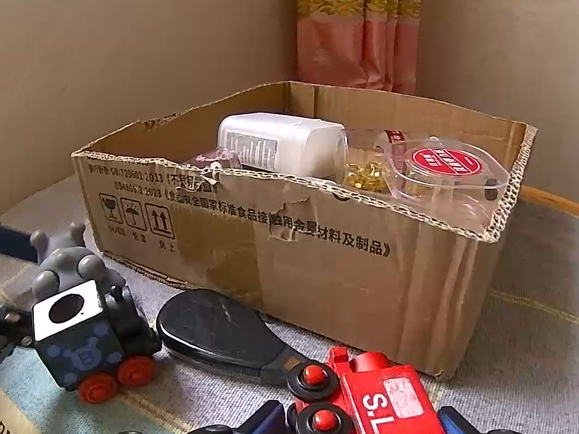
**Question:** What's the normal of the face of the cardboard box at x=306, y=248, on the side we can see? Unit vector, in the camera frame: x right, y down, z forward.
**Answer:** (-0.53, 0.40, -0.75)

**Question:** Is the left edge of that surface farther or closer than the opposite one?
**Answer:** Farther.

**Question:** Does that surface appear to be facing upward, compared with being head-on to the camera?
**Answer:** No.

